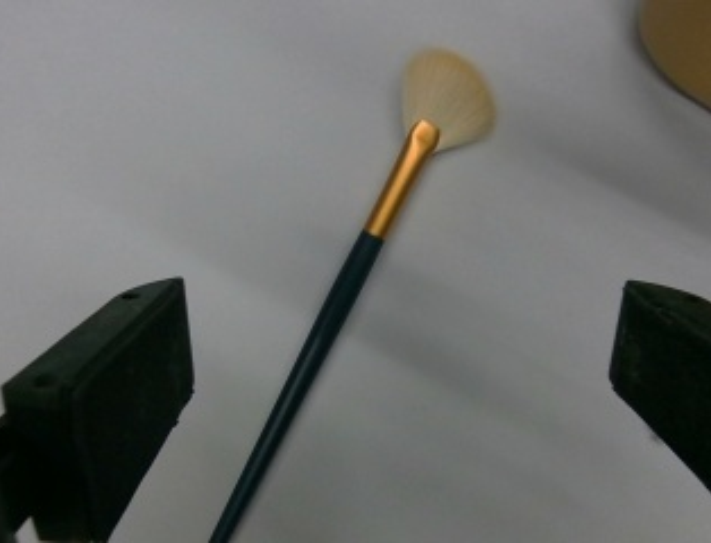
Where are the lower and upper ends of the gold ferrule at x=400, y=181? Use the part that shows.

x=373, y=235 and x=430, y=123

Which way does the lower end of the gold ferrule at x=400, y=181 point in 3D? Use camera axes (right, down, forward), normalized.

x=-0.46, y=0.89, z=0.04

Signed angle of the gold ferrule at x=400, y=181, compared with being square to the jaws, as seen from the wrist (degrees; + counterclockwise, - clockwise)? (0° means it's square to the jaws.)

-28

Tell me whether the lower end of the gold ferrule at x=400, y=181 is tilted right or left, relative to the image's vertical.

Left

